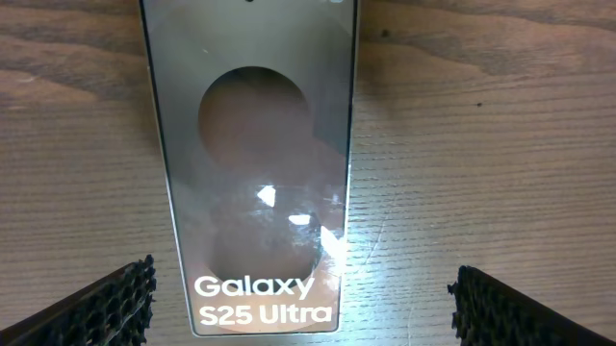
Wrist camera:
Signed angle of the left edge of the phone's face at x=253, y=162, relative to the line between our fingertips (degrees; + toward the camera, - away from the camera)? 3
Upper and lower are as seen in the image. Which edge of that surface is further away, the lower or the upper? lower
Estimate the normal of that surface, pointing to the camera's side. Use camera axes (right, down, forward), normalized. [0.05, 0.35, -0.94]
